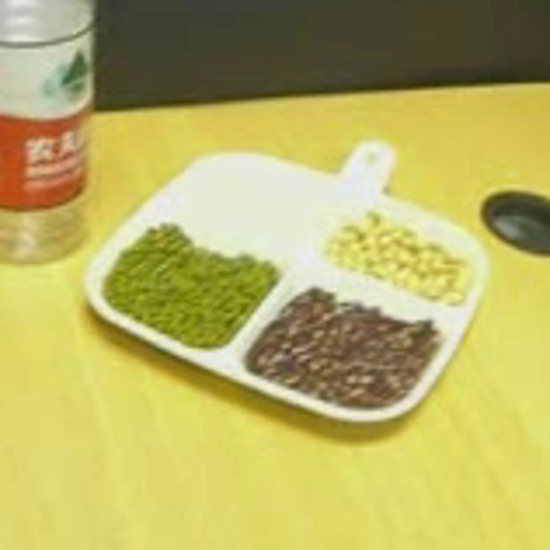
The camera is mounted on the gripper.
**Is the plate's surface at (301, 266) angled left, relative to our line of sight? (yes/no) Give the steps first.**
Normal (right, down, forward): [0.08, -0.76, -0.65]
Result: No

